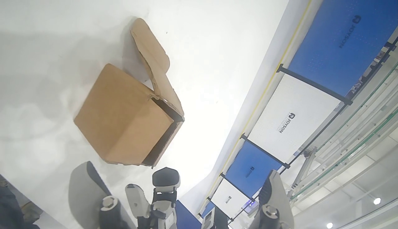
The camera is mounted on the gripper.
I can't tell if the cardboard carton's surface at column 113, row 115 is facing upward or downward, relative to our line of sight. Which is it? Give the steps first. Normal (right, down, forward): x=-0.29, y=-0.35, z=-0.89
Result: Up
